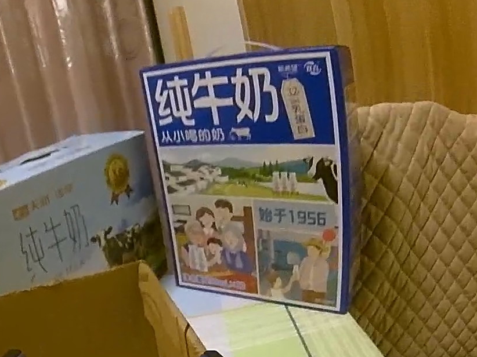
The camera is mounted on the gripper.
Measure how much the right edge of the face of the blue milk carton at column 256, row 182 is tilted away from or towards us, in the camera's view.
22 degrees towards
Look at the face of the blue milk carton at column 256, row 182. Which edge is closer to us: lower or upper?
upper
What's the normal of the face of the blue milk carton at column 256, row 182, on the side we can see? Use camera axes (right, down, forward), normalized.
x=-0.40, y=0.28, z=-0.87
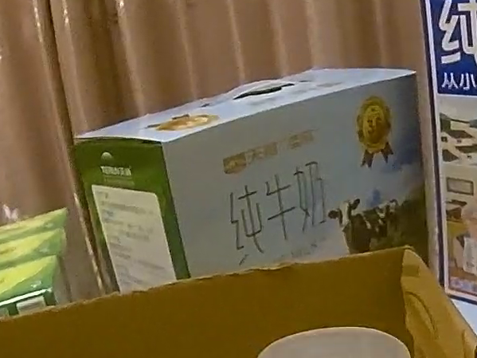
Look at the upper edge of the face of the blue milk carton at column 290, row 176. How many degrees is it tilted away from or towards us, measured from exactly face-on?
6 degrees towards
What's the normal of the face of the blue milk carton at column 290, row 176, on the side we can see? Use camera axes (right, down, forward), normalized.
x=0.64, y=0.07, z=-0.77
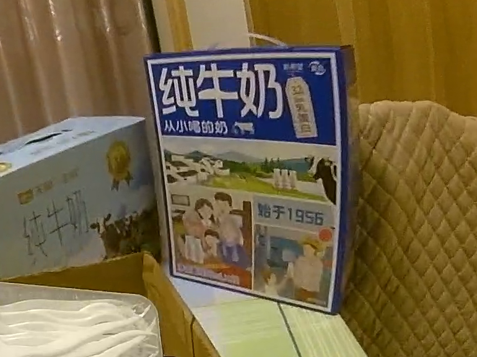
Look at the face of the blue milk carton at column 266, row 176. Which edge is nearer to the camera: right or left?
right
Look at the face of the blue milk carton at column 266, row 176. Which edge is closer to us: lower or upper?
upper
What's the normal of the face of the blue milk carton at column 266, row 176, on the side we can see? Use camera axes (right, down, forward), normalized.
x=-0.39, y=0.29, z=-0.87
